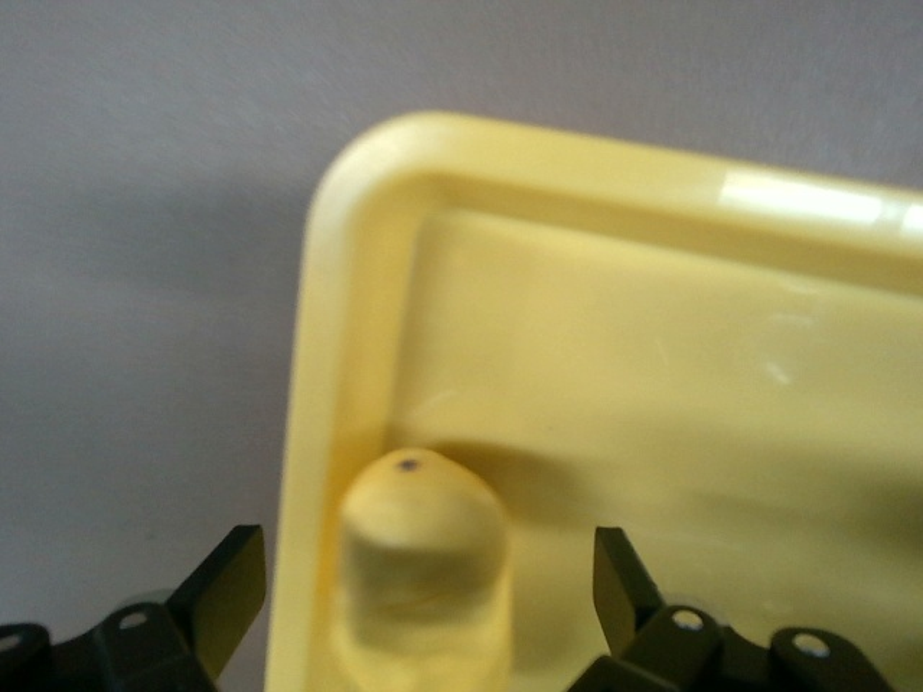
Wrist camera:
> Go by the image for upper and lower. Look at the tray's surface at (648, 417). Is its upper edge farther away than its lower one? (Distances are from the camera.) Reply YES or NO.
NO
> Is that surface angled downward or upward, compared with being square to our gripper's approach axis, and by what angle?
9 deg down.
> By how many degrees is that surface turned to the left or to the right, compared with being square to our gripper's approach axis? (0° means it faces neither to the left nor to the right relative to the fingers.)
11 deg left.
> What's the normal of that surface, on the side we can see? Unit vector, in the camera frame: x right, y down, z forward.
(-0.20, 0.23, -0.95)
